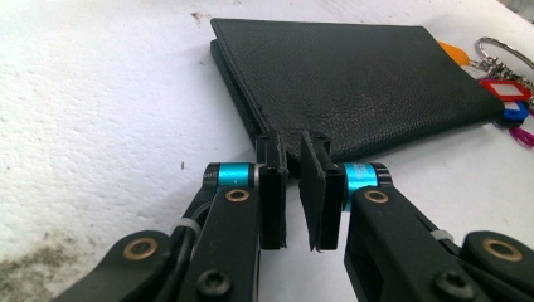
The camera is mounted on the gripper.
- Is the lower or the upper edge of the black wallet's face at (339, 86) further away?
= Upper
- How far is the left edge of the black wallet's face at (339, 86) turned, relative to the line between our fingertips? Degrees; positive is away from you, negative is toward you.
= -14
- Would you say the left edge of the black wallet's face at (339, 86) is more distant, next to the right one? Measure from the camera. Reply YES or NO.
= NO
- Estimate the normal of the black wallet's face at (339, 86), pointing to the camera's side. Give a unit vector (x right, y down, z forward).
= [0.24, -0.55, -0.80]
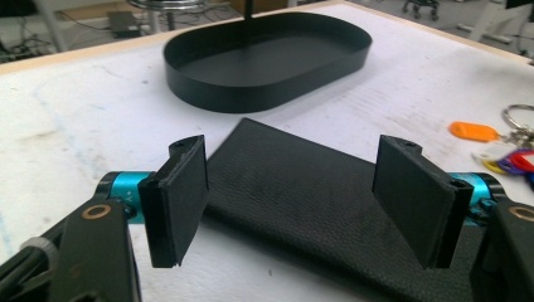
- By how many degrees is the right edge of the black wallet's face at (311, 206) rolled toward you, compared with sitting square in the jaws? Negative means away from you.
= -5
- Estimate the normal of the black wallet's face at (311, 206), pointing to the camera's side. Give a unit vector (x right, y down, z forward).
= [0.10, -0.72, -0.68]
